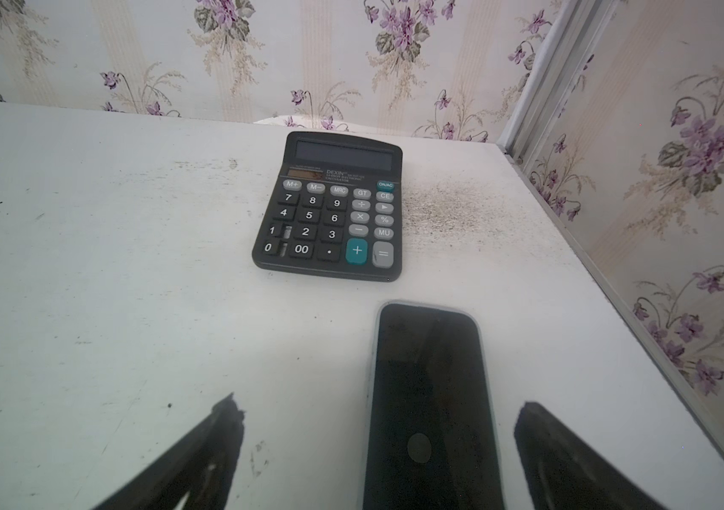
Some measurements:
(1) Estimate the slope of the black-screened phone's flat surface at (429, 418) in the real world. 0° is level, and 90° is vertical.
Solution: 2°
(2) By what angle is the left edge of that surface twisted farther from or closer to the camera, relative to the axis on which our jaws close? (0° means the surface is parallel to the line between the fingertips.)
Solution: Closer to the camera by 5°
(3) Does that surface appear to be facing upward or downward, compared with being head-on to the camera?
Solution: Upward
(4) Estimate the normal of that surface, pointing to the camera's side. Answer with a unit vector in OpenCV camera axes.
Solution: (0.06, -0.68, -0.73)
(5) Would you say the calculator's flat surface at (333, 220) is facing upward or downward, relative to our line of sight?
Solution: Upward
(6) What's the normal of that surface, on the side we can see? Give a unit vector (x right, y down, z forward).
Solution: (0.05, -0.57, -0.82)
